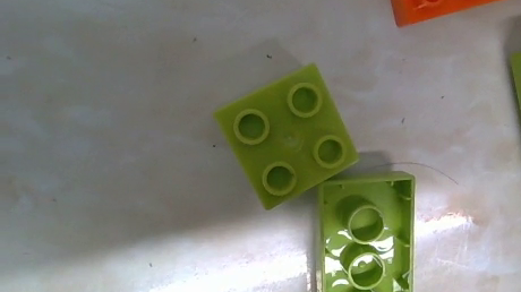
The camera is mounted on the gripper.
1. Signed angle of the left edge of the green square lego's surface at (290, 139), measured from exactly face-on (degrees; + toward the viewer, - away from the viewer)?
5
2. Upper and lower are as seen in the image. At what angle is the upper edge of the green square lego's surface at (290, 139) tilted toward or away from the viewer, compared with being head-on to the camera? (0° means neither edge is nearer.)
4 degrees toward the viewer
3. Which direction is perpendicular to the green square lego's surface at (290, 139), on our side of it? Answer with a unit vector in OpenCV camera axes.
x=0.02, y=0.09, z=-1.00
